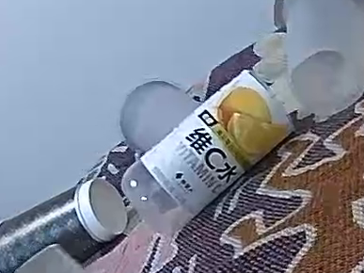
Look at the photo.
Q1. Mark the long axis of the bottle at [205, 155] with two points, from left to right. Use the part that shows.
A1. [138, 217] and [275, 95]

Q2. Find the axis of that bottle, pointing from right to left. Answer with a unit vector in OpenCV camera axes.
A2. [-0.74, 0.67, 0.04]

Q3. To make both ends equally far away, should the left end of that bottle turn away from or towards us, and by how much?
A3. turn it 2 degrees towards us

